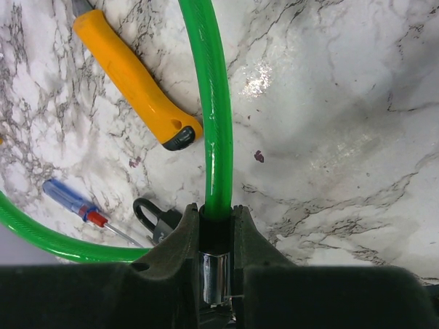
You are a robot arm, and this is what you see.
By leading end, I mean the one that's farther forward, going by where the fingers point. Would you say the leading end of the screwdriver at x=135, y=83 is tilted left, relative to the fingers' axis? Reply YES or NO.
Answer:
YES
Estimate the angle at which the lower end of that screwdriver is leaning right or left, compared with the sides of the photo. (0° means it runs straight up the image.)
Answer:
right by 39°
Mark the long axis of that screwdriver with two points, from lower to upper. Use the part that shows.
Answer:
x=186, y=148 and x=69, y=2
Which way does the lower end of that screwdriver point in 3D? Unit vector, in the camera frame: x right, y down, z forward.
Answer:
x=0.63, y=0.78, z=-0.05
